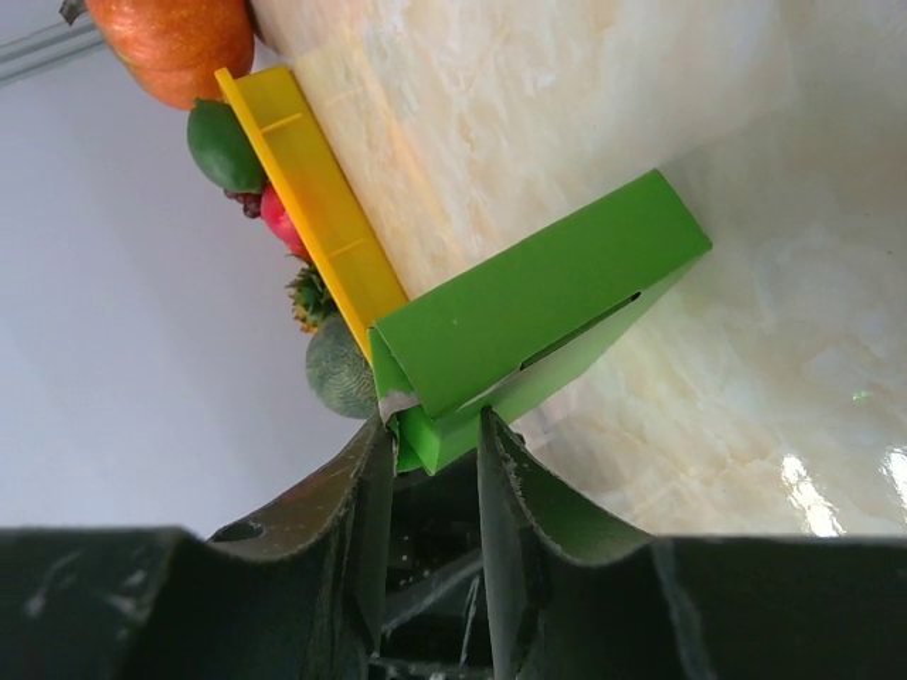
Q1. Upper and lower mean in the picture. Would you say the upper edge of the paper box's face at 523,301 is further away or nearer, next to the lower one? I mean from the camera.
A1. further away

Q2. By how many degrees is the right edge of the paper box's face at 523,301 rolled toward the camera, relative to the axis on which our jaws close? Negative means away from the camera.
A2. -3

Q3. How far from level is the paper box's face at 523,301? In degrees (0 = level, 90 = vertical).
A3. 89°

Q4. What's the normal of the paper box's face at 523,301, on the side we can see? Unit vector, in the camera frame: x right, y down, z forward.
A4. [0.07, -0.25, -0.97]

